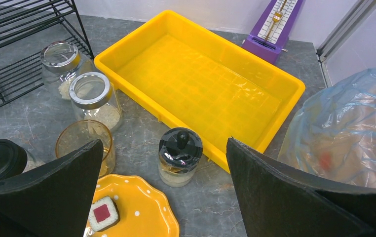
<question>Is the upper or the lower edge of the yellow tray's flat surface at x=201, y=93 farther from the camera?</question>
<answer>Upper</answer>
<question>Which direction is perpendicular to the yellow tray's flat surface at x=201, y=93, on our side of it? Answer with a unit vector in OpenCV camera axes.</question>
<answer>[0.11, -0.50, -0.86]</answer>
